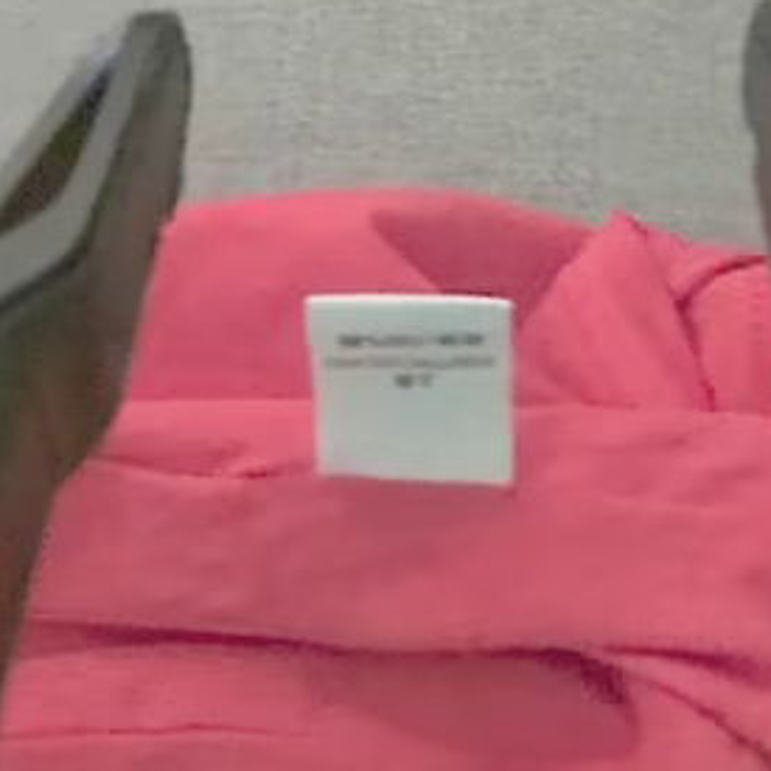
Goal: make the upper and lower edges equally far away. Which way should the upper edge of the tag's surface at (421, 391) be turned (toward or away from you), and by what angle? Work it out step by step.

Normal (right, down, forward): (-0.15, 0.68, -0.72)
Result: turn it away from me by 43°

